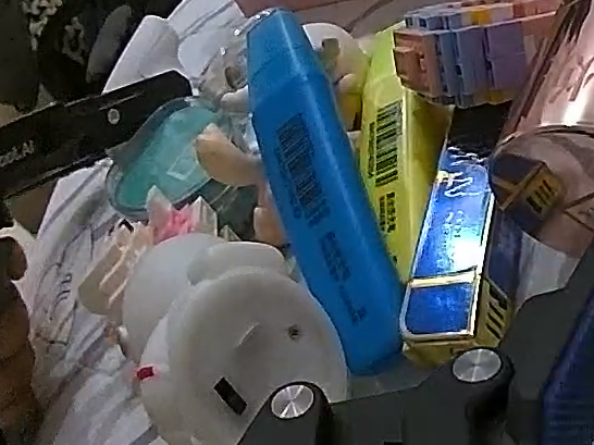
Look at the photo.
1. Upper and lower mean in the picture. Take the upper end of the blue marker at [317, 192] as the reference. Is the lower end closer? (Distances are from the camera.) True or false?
true
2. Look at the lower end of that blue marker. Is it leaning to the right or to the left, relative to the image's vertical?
to the right
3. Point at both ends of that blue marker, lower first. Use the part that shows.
[388, 366] and [271, 10]
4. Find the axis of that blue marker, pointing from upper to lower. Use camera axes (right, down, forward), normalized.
x=0.27, y=0.84, z=-0.48
